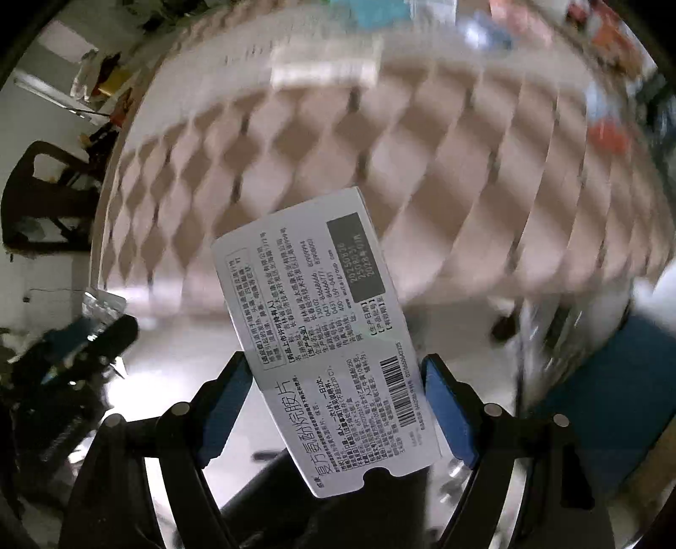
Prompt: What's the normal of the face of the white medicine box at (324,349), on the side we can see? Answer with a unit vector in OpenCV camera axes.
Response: (0.01, -0.07, -1.00)

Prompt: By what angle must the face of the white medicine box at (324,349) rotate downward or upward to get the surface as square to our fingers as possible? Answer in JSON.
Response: {"turn": "down", "degrees": 17}

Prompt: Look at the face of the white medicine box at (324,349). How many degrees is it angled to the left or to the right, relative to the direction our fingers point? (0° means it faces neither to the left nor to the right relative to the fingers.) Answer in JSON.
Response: {"direction": "none", "degrees": 0}

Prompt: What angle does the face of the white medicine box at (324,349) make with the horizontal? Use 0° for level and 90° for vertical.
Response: 10°

